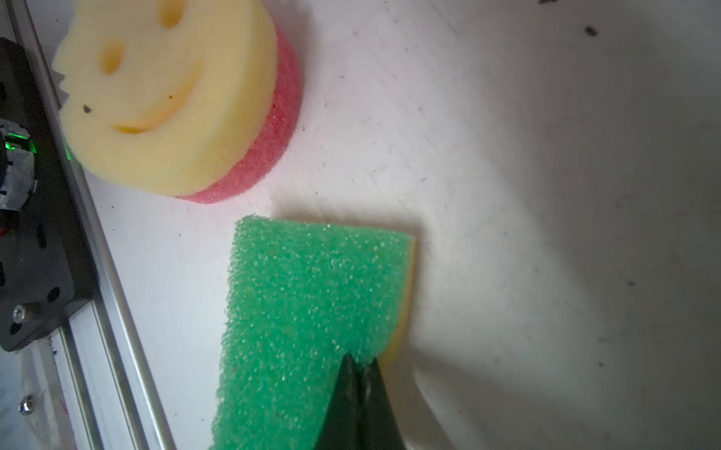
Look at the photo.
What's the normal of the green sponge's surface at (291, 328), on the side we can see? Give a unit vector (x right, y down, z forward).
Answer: (-0.19, -0.12, -0.97)
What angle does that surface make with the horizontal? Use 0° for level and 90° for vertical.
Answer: 4 degrees.
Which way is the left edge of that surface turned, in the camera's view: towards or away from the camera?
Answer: Away.
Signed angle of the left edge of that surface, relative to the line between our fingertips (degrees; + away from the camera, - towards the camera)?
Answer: 12
